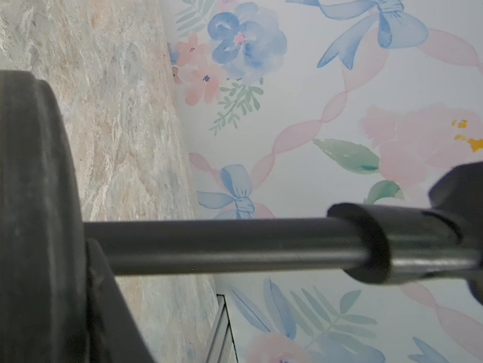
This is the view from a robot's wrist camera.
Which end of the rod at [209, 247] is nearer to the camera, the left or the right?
The left end.
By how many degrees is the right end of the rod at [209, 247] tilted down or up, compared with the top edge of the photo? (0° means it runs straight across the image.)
Up by 1°.
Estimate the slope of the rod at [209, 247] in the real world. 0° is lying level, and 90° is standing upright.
52°.
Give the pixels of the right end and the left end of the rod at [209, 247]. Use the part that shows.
[367, 244] and [85, 250]
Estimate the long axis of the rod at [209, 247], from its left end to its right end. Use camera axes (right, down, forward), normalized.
x=0.84, y=-0.07, z=0.54
